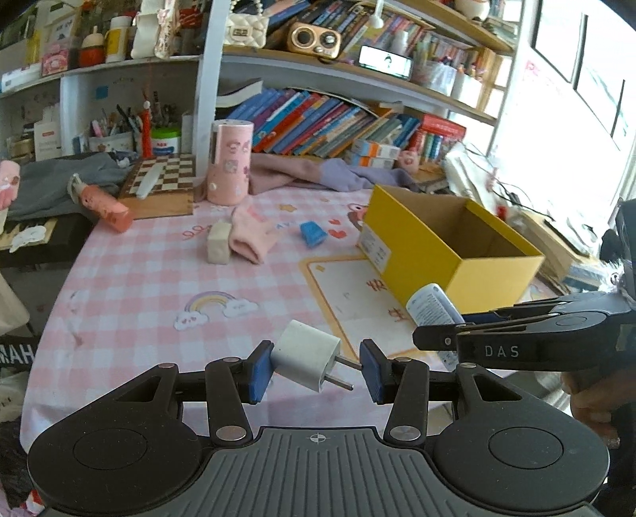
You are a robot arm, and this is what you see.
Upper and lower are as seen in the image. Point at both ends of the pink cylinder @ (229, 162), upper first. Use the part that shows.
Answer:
(233, 119) and (226, 205)
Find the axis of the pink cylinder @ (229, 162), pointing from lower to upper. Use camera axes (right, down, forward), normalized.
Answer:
x=0.18, y=-0.82, z=-0.54
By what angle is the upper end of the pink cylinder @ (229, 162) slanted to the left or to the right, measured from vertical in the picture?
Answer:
To the right by 4°.
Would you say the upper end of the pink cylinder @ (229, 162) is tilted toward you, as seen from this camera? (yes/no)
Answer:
Yes.
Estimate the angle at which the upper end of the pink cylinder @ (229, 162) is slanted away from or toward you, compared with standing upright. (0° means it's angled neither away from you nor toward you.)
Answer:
0°.
